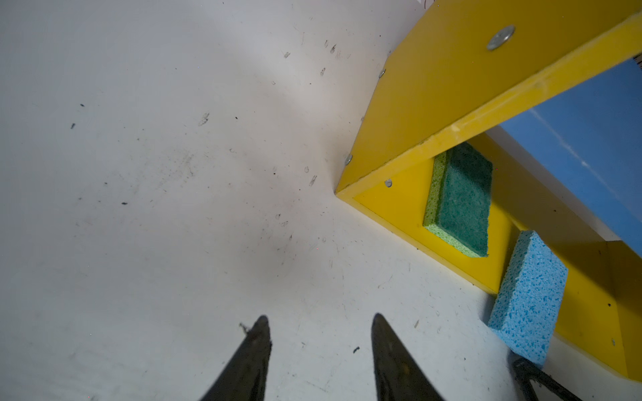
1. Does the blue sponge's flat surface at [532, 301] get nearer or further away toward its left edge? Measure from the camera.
Nearer.
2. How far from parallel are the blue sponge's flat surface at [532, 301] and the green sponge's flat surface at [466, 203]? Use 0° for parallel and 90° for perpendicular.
5 degrees.
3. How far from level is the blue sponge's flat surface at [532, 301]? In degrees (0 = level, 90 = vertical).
6 degrees.
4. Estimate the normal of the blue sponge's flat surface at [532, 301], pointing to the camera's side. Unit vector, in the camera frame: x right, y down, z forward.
(0.36, -0.15, -0.92)
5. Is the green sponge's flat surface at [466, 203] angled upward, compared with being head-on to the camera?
Yes.
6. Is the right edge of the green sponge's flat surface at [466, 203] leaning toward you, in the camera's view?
No.
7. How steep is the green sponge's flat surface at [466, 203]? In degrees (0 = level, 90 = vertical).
1 degree.
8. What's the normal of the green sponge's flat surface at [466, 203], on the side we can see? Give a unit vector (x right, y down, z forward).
(0.41, -0.22, -0.89)
